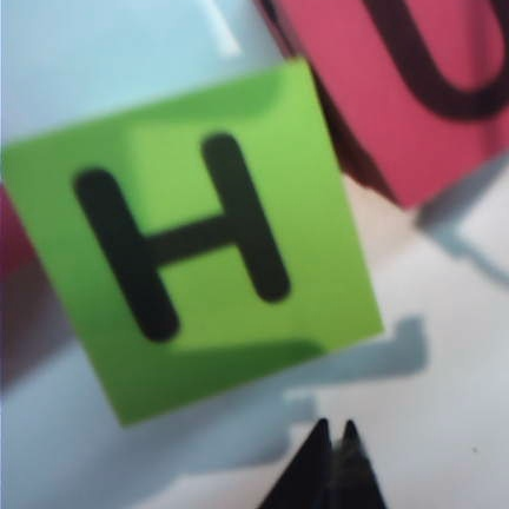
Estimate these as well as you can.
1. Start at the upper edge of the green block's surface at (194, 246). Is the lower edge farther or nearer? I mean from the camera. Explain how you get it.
Normal (right, down, forward): x=0.00, y=0.27, z=-0.96
Result: farther
